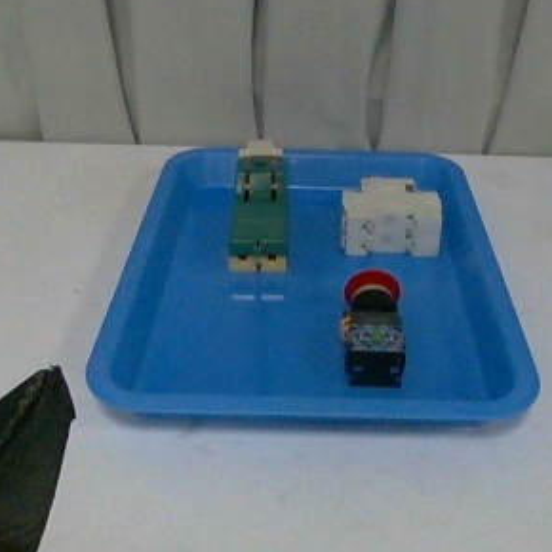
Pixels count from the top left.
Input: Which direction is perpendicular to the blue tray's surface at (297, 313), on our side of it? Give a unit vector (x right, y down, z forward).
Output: x=-0.01, y=-0.82, z=-0.58
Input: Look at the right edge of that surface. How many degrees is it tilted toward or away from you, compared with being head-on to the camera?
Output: 1 degree away
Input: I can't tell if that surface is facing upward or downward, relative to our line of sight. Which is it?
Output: Up
